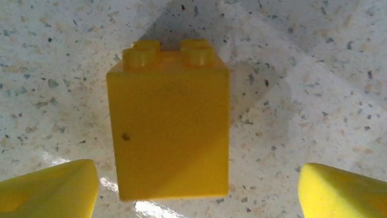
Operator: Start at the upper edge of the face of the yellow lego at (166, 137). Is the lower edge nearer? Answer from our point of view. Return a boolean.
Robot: false
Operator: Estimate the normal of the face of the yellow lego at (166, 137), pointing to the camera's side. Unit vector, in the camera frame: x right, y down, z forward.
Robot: x=0.04, y=0.37, z=-0.93
